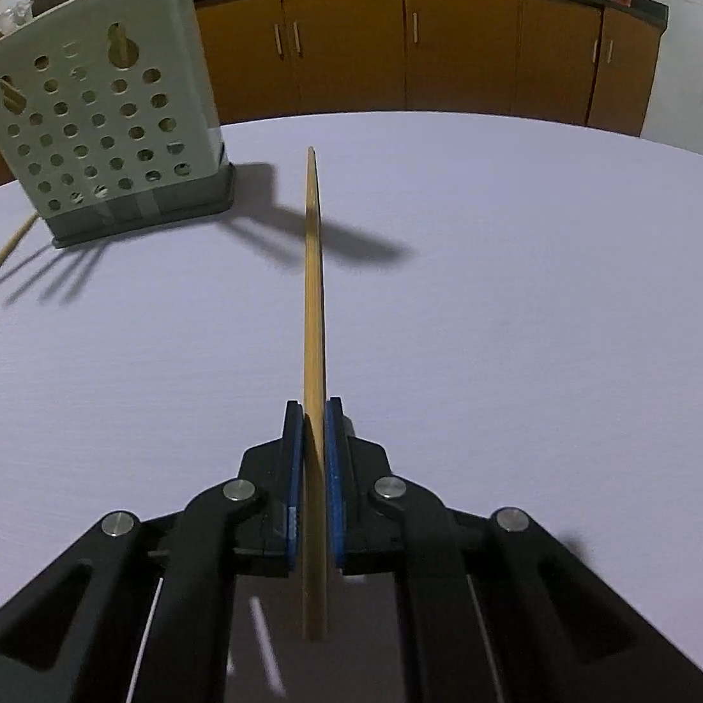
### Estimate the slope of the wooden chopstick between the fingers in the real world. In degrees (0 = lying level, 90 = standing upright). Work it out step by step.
Ends: lower (316, 640); upper (313, 147)
Axis, upper to lower (right, down, forward): [0.06, 0.81, -0.59]
Up: [-0.02, -0.56, -0.83]
Result: 2°.

